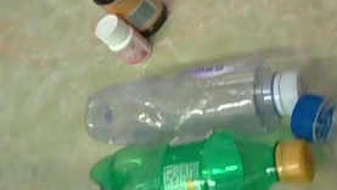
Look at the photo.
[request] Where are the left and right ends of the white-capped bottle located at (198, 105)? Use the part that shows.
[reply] (85, 118) and (304, 92)
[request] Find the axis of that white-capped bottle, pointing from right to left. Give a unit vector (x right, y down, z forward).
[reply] [-0.86, 0.11, 0.51]
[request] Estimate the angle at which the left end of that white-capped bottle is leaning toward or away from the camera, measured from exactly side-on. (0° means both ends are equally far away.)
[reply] away by 29 deg
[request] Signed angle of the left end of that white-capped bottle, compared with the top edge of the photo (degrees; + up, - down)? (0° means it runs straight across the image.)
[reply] -7
